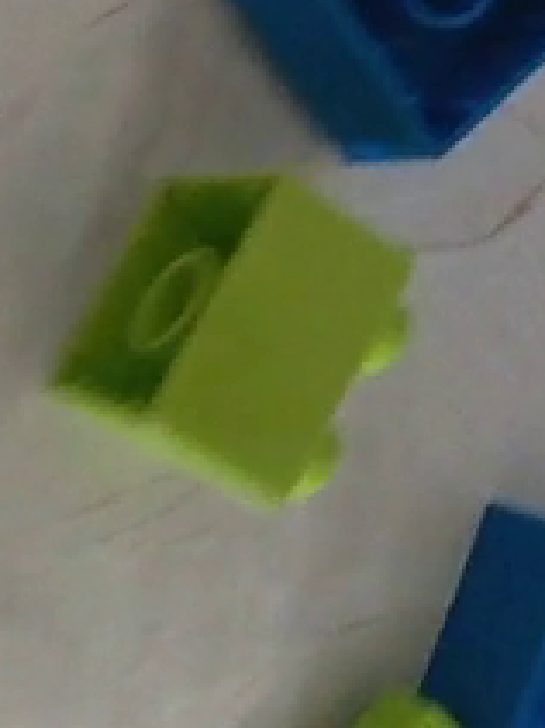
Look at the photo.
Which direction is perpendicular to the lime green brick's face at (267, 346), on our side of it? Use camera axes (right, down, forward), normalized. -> x=0.47, y=0.09, z=-0.88
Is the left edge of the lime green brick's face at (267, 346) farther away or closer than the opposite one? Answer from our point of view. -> closer
